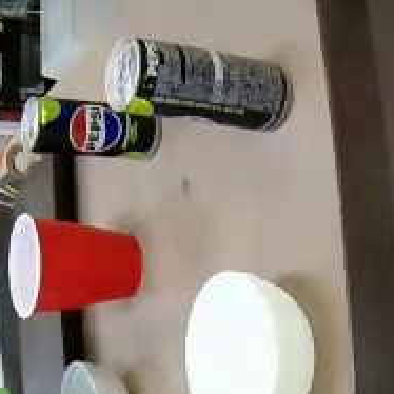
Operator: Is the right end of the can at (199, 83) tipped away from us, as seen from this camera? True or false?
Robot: true
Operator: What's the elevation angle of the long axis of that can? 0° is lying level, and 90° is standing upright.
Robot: 86 degrees
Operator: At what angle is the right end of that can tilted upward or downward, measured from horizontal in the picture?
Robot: down by 12 degrees
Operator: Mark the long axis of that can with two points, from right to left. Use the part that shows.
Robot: (290, 104) and (107, 67)
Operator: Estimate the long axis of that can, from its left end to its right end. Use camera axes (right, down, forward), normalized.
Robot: [0.87, 0.12, 0.48]
